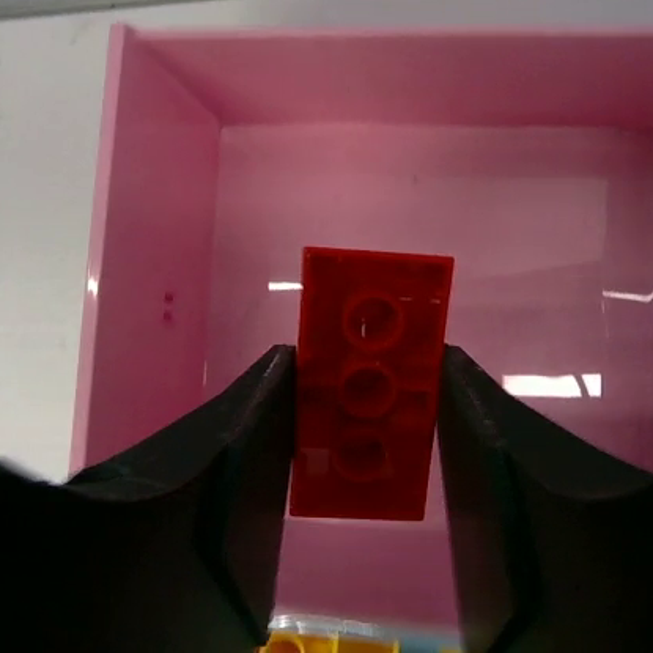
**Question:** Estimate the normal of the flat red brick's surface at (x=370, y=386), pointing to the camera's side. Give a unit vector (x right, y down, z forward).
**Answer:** x=-0.08, y=0.19, z=-0.98

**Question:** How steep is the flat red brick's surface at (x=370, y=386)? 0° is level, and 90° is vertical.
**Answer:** 13 deg

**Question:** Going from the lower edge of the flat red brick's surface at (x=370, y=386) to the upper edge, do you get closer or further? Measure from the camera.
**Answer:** closer

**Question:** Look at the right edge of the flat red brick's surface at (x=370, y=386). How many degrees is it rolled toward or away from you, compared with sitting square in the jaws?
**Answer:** 0 deg

